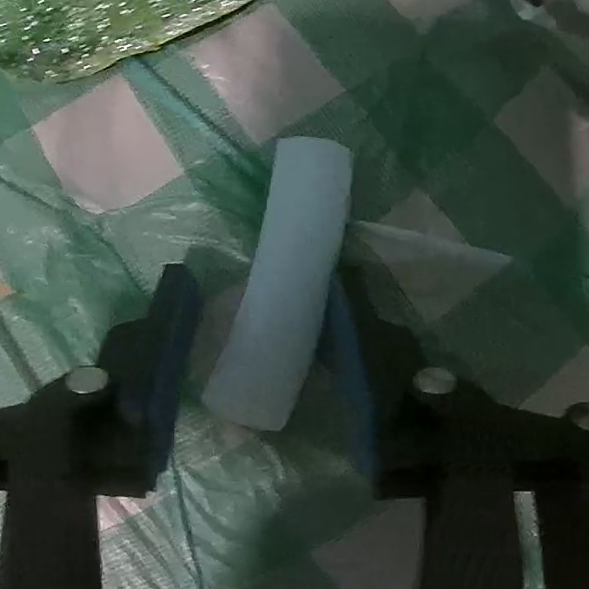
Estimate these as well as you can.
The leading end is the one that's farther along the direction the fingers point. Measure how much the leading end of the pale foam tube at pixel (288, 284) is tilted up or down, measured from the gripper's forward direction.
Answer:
56° up
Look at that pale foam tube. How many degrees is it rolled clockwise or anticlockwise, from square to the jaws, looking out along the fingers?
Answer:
19° clockwise
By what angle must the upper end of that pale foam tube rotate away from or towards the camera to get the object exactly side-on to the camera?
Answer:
turn it 4° towards the camera
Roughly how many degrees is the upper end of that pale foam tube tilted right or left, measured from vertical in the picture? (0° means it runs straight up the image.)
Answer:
16° right
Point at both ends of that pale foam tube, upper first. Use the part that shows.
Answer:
(326, 140) and (246, 426)
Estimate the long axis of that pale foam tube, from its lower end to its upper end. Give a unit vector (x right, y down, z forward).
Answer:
[0.26, -0.96, 0.05]
